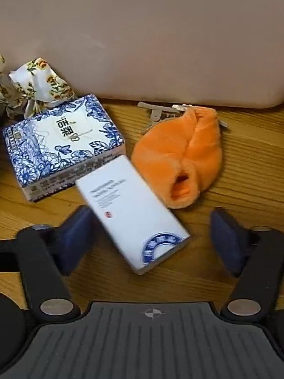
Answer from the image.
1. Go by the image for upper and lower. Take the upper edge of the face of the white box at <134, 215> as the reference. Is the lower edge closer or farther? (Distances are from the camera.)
closer
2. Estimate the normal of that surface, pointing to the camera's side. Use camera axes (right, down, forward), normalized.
x=-0.05, y=-0.45, z=-0.89
